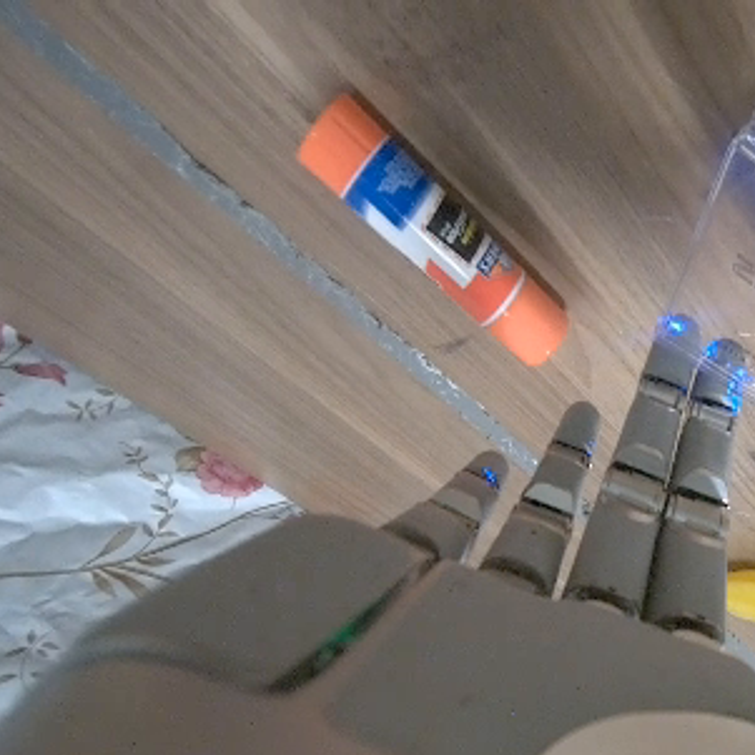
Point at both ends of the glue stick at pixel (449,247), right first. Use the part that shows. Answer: (556,347) and (315,121)
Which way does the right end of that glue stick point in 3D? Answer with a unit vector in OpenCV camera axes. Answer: (0.80, 0.59, 0.10)
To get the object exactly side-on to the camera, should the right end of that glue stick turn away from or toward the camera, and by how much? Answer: Turn it 4° toward the camera.
